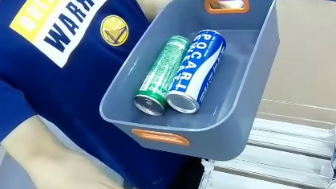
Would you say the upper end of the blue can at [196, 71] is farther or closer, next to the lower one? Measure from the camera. Farther
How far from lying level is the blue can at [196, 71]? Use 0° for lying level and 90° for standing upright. 1 degree
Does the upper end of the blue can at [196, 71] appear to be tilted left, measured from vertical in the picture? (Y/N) N
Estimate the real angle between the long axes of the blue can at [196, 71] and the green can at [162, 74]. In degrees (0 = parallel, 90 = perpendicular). 2 degrees
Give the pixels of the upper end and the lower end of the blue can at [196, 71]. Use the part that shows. [215, 31] and [178, 111]
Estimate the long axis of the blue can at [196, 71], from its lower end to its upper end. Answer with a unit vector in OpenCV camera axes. [0.37, -0.81, 0.45]
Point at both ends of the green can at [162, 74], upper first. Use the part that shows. [181, 35] and [145, 112]
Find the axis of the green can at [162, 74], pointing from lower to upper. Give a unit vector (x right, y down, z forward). [0.34, -0.81, 0.48]
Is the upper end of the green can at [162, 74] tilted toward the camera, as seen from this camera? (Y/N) N
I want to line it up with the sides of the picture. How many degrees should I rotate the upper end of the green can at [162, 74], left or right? Turn it 25 degrees left
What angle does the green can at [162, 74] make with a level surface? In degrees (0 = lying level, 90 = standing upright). 1 degree
